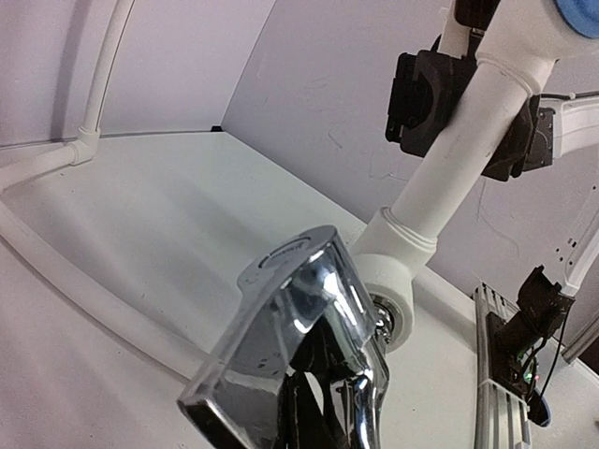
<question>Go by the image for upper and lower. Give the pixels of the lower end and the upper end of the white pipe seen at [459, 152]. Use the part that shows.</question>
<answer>[409, 229] and [505, 72]</answer>
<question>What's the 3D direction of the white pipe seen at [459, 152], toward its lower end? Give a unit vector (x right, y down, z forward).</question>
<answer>[-0.45, 0.79, 0.43]</answer>
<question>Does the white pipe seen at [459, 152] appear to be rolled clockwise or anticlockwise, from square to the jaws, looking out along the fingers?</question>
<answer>Clockwise.</answer>
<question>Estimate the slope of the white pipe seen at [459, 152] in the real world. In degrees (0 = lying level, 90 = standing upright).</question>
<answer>88°.</answer>
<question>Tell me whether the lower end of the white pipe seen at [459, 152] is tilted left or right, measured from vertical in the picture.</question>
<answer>Left.</answer>
